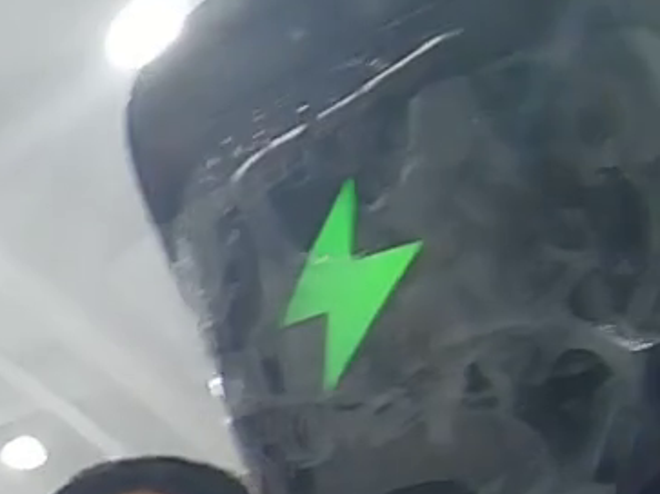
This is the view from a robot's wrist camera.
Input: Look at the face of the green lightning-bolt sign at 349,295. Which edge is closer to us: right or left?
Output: the right edge
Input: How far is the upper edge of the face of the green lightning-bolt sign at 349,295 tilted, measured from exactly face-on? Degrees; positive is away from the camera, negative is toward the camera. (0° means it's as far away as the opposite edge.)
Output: -7
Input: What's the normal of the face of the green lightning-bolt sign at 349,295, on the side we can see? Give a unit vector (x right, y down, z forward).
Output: [-0.52, 0.09, -0.85]
